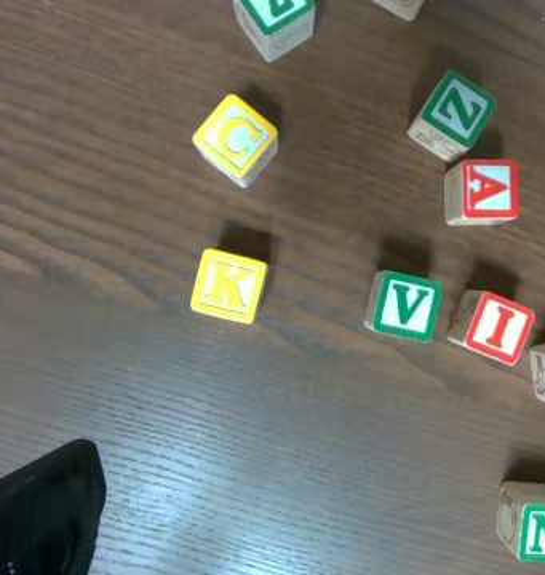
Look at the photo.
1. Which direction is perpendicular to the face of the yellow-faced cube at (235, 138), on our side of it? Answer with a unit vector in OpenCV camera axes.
x=-0.03, y=0.03, z=-1.00
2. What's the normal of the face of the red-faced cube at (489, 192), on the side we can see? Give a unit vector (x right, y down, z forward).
x=-0.05, y=0.02, z=-1.00
